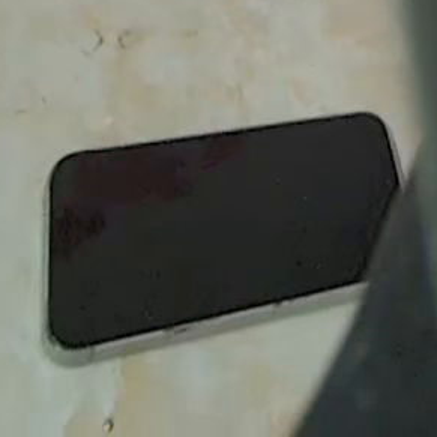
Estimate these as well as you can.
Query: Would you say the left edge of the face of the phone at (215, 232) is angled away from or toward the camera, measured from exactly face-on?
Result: Toward the camera.
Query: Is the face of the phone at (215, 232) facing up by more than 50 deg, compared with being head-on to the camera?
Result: No.
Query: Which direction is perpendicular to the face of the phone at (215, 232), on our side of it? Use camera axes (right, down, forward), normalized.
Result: x=0.22, y=-0.52, z=-0.83
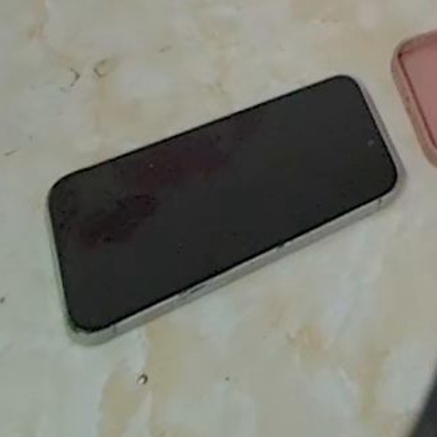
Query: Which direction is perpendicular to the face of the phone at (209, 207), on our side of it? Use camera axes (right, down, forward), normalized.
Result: x=0.06, y=-0.53, z=-0.85
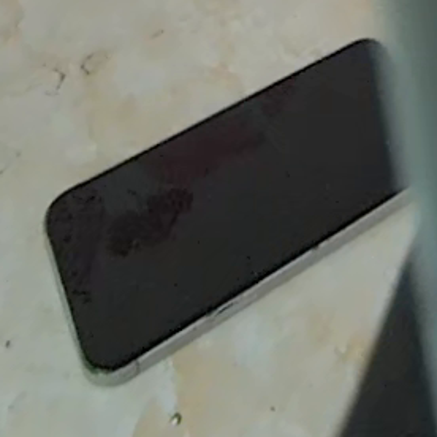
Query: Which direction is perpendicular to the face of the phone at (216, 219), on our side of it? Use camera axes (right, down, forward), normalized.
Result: x=-0.04, y=-0.51, z=-0.86
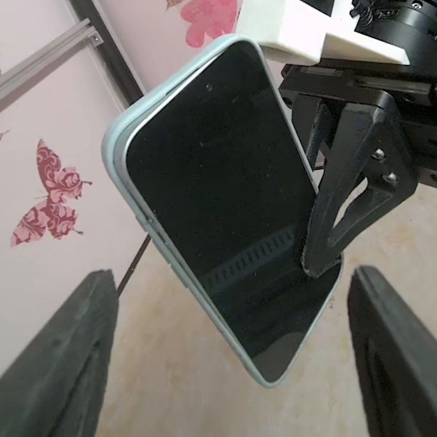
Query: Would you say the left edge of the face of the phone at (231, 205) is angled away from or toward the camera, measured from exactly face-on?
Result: Toward the camera.
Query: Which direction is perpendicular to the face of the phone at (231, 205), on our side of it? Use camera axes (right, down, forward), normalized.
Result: x=0.59, y=0.38, z=-0.72
